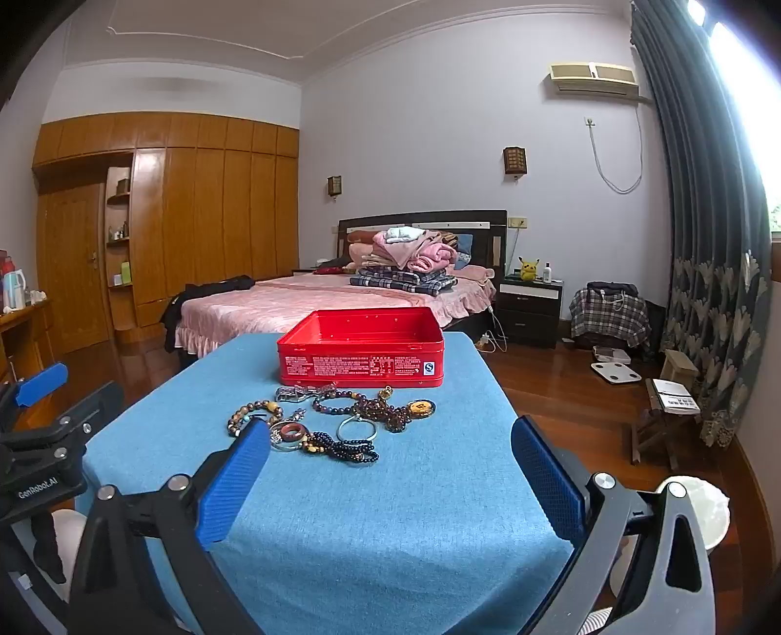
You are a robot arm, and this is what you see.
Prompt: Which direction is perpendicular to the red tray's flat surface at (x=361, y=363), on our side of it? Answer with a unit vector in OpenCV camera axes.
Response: (-0.03, 0.23, -0.97)

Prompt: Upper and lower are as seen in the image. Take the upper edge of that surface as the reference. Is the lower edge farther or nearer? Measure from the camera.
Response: farther

